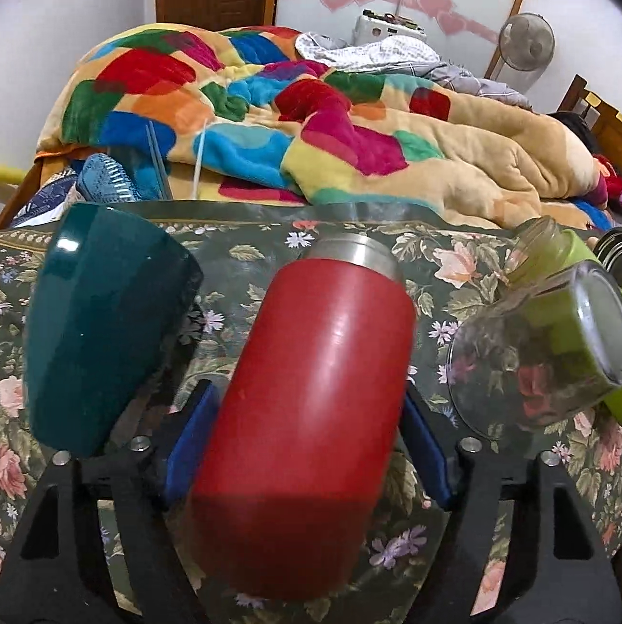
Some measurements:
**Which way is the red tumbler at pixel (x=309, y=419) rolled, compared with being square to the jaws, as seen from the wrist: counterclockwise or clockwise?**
clockwise

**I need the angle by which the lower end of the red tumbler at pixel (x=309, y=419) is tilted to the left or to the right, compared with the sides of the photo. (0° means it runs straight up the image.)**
20 degrees to the left

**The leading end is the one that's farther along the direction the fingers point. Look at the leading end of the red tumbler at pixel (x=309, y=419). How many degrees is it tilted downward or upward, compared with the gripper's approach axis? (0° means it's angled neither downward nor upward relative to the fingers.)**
50 degrees upward

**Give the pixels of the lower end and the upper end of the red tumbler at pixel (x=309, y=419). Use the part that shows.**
(x=239, y=591) and (x=369, y=238)

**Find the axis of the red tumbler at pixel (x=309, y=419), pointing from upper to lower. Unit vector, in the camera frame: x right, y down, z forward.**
[-0.33, 0.86, -0.40]

